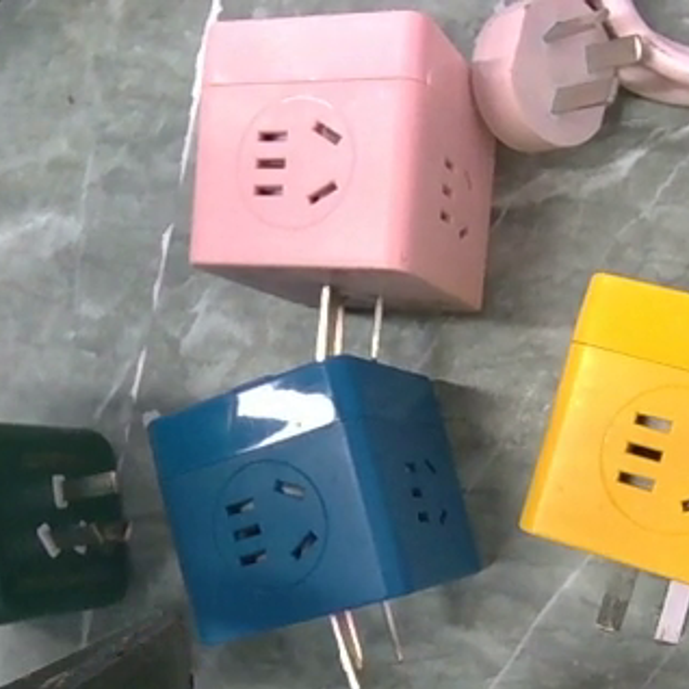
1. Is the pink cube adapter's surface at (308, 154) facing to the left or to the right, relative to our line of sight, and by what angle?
29° to the left.
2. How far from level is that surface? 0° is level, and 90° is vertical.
0°.
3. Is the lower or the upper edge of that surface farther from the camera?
The upper edge.
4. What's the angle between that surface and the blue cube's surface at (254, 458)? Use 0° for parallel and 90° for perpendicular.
1°.
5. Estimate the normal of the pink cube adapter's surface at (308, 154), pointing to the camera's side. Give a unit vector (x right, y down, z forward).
[-0.44, -0.13, -0.89]
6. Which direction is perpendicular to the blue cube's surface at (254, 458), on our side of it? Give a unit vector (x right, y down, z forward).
[-0.46, -0.12, -0.88]
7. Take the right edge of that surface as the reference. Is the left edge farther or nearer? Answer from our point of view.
Farther.
